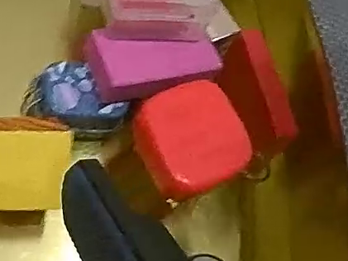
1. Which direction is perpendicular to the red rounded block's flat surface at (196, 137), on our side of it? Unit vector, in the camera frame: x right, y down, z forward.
[0.33, -0.55, -0.77]
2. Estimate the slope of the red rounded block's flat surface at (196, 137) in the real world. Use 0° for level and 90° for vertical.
6°.
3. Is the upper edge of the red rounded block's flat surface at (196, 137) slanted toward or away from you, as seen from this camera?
Away from me.
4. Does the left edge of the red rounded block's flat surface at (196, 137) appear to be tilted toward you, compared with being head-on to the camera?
Yes.
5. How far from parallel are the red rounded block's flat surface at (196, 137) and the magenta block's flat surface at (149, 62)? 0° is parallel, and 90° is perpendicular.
3°.
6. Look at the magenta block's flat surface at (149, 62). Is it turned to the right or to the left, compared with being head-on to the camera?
To the right.
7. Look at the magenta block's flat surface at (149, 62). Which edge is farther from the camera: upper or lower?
The upper edge.
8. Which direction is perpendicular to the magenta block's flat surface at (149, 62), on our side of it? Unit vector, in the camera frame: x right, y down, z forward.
[0.34, -0.51, -0.79]
